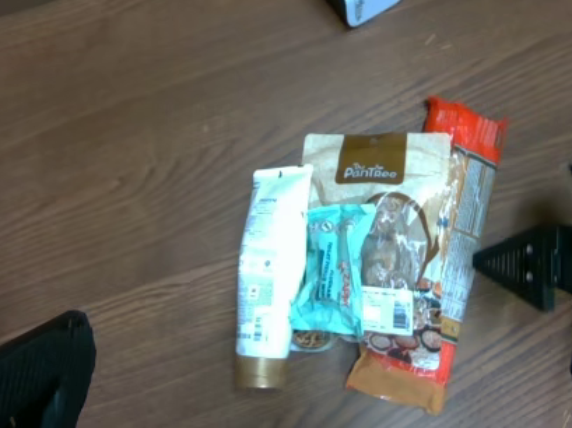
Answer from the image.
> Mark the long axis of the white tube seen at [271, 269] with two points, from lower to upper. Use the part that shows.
[256, 388] and [285, 162]
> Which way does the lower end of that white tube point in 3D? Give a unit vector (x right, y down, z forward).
x=-0.12, y=0.96, z=-0.27
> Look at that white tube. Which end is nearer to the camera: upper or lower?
lower
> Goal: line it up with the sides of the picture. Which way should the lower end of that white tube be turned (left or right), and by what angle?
turn it 7° right
